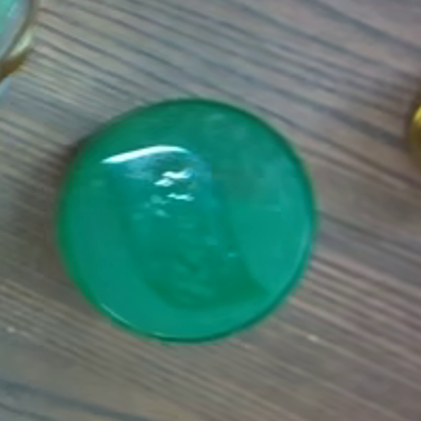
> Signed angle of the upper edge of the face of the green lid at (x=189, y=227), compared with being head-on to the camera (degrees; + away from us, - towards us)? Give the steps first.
Normal (right, down, forward): (0.19, 0.10, -0.98)
Result: -7
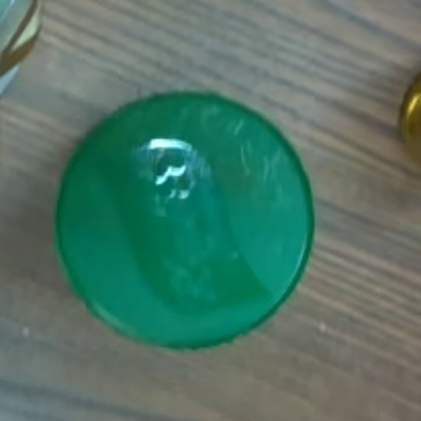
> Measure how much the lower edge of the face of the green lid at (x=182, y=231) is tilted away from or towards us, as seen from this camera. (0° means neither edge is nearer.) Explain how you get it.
Normal (right, down, forward): (0.16, 0.11, -0.98)
Result: 8 degrees away from us.
